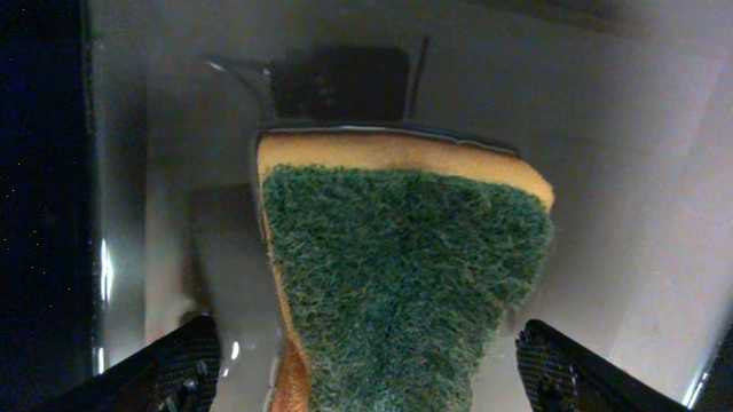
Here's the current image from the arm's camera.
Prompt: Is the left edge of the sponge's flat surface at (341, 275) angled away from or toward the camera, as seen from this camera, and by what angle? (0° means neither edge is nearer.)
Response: 0°

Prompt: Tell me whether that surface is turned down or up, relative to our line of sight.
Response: down

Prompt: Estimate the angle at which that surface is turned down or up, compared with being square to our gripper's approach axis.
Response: 10° up

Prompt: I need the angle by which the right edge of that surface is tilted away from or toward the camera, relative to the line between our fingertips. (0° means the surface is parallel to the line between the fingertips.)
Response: 4° away from the camera

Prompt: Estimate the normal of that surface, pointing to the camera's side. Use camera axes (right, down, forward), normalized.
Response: x=0.07, y=0.28, z=-0.96

